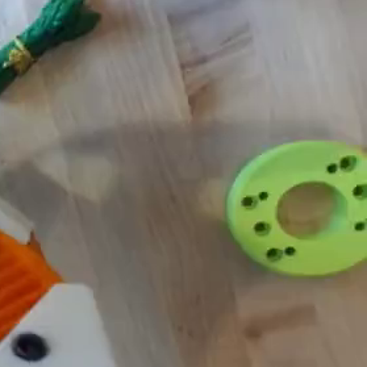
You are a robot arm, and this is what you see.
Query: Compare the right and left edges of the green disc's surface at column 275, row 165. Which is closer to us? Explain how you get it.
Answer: Normal (right, down, forward): x=0.13, y=0.01, z=-0.99
Result: the left edge
